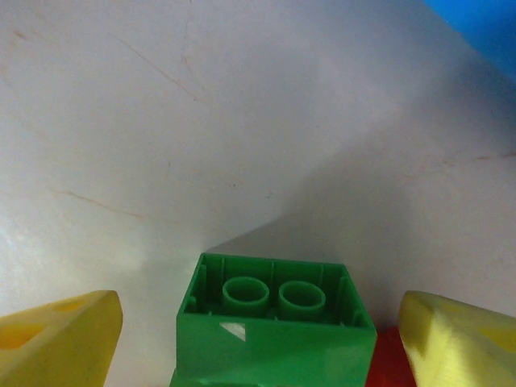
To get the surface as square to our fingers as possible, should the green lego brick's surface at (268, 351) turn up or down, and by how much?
turn it 11° down
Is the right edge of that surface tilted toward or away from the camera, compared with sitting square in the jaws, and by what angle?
0°
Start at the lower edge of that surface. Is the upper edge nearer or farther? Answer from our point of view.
nearer
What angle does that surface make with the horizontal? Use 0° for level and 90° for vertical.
2°
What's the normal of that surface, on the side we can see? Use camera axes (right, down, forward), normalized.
[-0.01, 0.26, -0.96]
